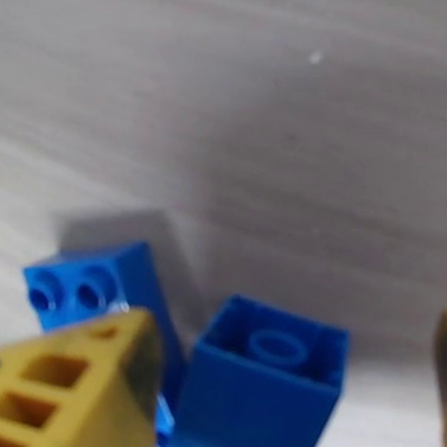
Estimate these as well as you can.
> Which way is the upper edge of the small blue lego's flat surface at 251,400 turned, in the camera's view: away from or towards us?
Towards us
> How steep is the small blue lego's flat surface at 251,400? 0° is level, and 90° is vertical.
4°
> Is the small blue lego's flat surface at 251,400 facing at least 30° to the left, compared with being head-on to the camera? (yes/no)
No
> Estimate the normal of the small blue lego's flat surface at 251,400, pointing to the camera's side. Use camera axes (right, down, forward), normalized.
x=-0.27, y=0.17, z=-0.95
